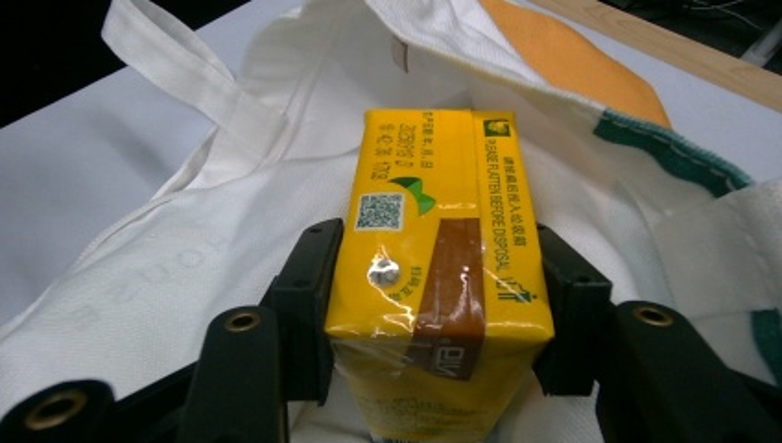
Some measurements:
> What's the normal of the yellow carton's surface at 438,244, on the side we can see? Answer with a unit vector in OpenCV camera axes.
(-0.06, -0.63, -0.78)
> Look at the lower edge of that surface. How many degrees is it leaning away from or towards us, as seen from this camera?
36° towards us
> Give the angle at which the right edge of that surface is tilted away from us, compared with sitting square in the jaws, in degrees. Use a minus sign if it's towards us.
-4
